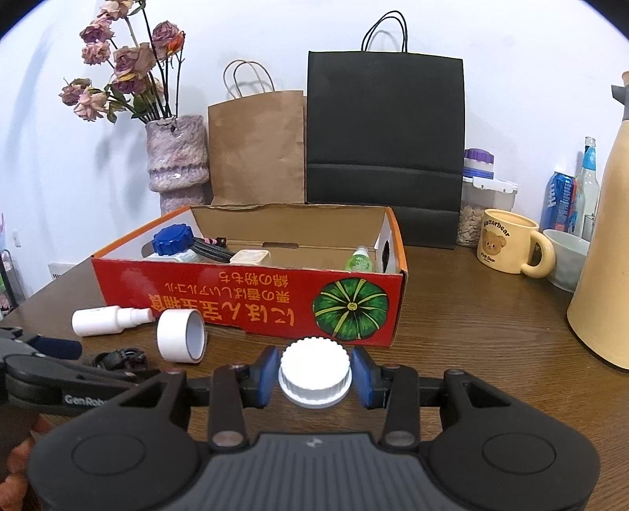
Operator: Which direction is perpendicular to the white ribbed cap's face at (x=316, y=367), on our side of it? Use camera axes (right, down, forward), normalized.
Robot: (0.00, -0.85, -0.53)
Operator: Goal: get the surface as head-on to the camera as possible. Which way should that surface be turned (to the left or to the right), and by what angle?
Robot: 0 degrees
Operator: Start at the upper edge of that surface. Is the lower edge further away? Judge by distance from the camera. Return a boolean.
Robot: false
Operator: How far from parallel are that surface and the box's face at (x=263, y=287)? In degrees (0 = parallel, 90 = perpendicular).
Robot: 83 degrees
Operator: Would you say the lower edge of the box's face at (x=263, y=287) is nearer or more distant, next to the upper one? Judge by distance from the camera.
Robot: more distant
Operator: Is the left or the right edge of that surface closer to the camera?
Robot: right
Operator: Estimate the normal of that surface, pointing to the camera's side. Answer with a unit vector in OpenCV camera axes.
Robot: (-0.17, 0.42, -0.89)
